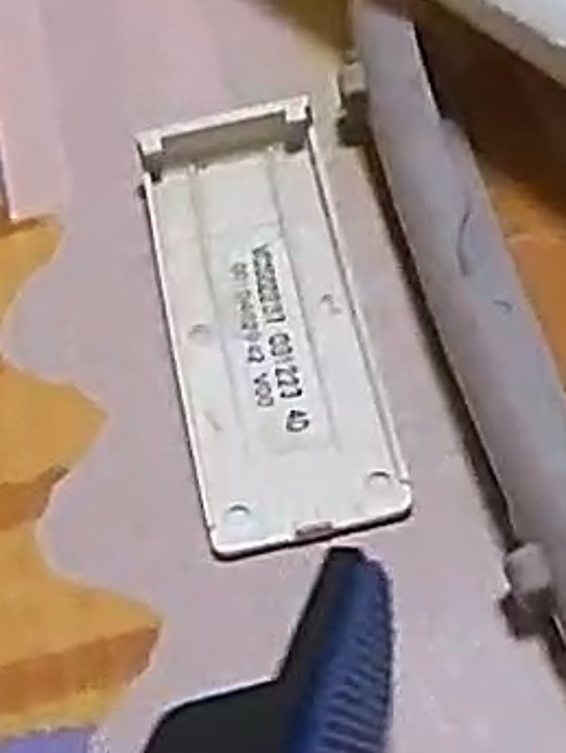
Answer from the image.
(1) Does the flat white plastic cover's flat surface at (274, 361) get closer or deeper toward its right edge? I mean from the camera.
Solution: closer
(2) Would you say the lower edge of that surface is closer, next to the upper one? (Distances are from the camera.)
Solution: yep
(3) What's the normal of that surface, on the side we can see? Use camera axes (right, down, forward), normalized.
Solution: [-0.13, -0.50, -0.85]
